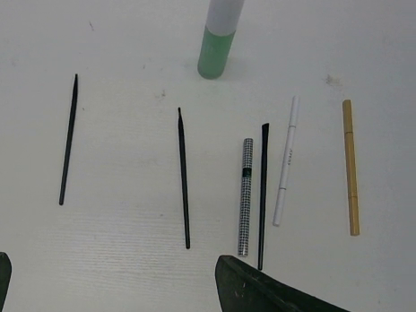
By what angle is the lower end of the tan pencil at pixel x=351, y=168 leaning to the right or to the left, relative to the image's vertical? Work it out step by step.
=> Ends: lower x=355, y=235; upper x=346, y=99
Result: To the right by 4°
